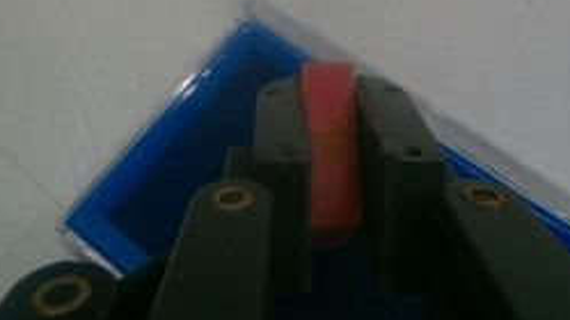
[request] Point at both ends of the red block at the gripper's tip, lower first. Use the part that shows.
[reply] (341, 240) and (328, 61)
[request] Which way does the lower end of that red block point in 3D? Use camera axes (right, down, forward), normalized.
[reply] x=0.01, y=0.91, z=-0.41
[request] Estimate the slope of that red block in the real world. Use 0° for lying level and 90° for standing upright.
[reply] 8°
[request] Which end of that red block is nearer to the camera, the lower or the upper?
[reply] Lower
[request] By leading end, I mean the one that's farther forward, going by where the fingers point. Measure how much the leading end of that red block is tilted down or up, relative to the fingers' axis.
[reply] Up by 40°
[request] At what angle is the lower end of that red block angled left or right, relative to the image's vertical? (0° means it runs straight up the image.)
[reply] Right by 4°
